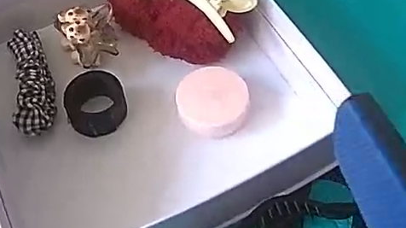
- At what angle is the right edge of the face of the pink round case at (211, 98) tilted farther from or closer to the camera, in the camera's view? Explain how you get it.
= Normal (right, down, forward): [-0.04, -0.49, -0.87]
Result: Closer to the camera by 2 deg.
